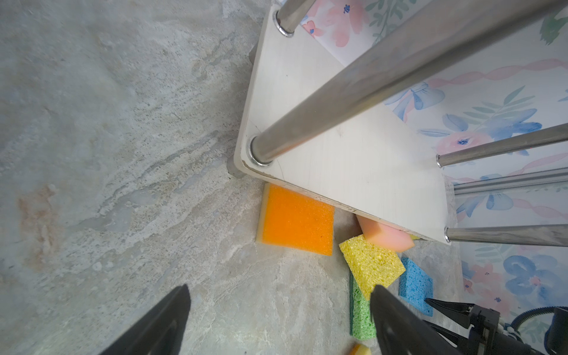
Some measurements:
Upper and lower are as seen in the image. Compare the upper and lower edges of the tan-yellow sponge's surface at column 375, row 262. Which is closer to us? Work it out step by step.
Normal (right, down, forward): (0.55, -0.57, -0.62)
Result: lower

